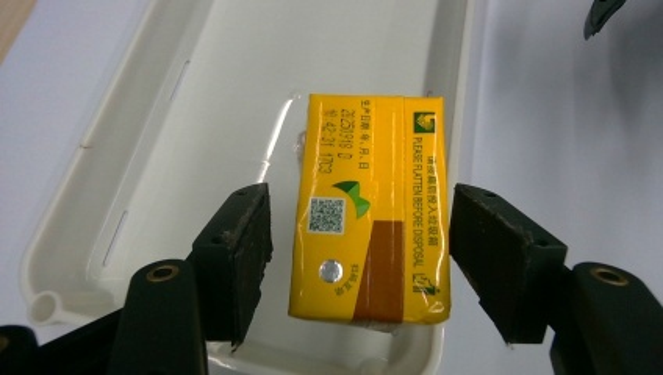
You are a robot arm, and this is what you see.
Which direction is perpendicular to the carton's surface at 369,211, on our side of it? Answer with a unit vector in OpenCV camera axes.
x=-0.07, y=-0.30, z=-0.95
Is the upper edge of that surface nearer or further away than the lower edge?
further away
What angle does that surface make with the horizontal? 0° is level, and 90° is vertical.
1 deg
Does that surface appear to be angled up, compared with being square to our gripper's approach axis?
yes
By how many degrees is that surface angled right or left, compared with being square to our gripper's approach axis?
left by 5 deg
